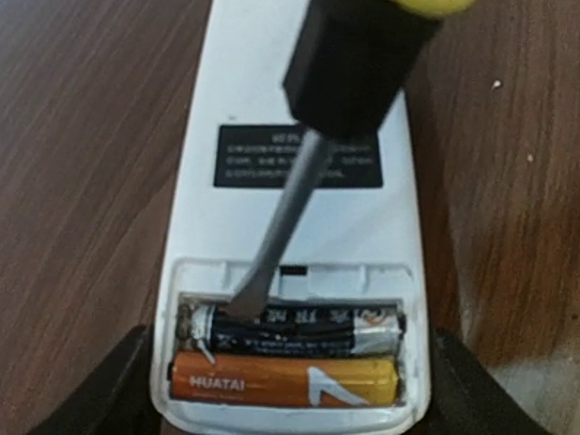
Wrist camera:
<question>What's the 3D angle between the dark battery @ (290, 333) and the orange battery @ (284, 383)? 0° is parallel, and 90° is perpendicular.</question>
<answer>4 deg</answer>
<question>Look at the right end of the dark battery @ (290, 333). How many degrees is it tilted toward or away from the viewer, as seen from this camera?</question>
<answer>1 deg toward</answer>
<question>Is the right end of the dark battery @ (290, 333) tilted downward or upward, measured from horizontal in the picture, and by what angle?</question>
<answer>1 deg up</answer>
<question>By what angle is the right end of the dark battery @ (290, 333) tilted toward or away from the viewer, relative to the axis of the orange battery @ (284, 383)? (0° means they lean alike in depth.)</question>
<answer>2 deg toward</answer>
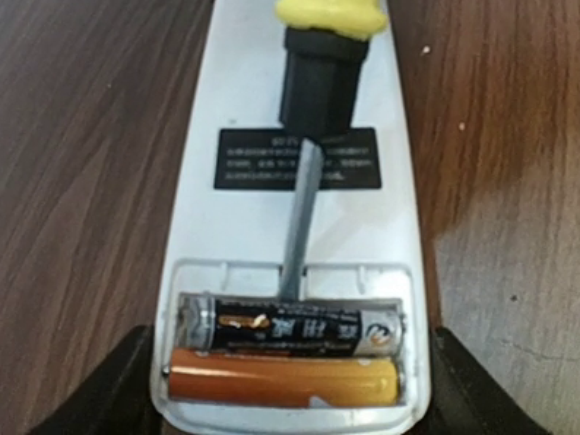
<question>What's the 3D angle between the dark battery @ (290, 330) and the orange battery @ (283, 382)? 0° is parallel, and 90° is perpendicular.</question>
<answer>1 deg</answer>
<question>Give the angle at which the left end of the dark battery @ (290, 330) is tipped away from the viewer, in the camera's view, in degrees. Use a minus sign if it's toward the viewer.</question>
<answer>-4</answer>
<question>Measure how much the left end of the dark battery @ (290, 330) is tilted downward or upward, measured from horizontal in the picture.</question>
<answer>3 deg up</answer>
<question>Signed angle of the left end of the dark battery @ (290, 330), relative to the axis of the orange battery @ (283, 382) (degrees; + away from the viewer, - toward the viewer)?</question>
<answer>1</answer>
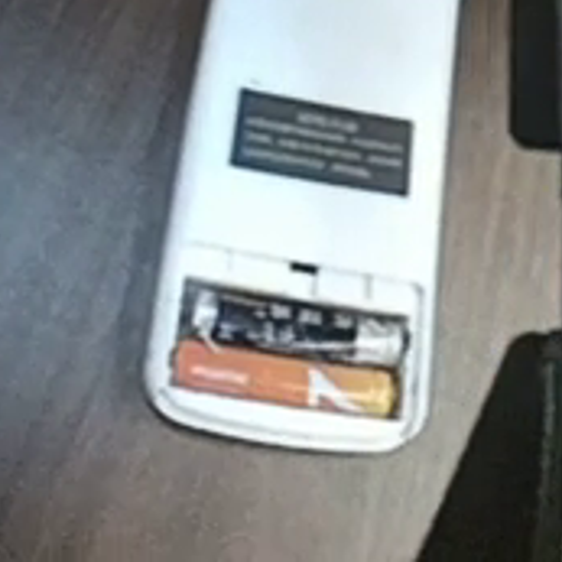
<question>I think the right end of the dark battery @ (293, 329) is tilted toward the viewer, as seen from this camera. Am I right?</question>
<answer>nope</answer>
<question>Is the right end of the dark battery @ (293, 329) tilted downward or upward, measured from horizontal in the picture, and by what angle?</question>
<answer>9 deg down</answer>
